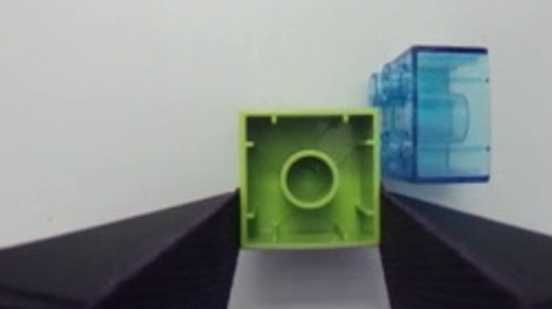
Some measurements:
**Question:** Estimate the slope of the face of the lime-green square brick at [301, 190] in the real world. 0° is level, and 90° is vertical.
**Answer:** 3 degrees

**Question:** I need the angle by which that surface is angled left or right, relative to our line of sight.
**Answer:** right by 3 degrees

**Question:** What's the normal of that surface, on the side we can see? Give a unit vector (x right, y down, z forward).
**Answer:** (-0.01, 0.06, -1.00)

